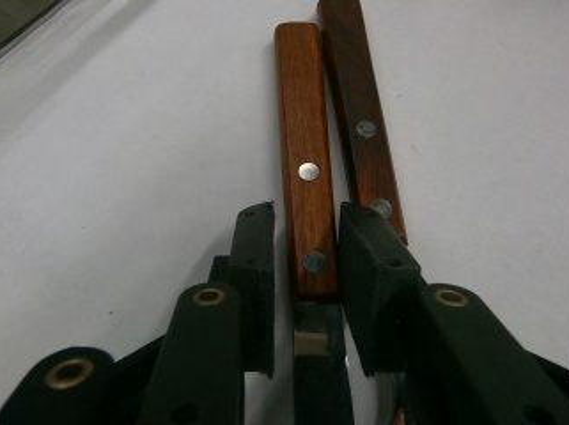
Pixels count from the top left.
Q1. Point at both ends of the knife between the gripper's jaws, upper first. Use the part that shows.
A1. (295, 22) and (325, 424)

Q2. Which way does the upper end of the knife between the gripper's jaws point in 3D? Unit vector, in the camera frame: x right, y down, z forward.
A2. [-0.04, -0.92, 0.38]

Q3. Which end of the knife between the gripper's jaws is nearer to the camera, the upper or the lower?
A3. Lower

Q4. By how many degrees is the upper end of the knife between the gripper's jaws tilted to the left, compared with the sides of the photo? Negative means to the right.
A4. 4

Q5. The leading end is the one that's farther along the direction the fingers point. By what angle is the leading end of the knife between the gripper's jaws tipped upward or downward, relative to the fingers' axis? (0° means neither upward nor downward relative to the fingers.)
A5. 50 deg up

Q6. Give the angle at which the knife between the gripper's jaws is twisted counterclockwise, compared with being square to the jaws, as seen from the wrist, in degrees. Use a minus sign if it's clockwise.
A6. 2

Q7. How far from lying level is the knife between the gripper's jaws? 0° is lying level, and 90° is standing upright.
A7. 0 deg

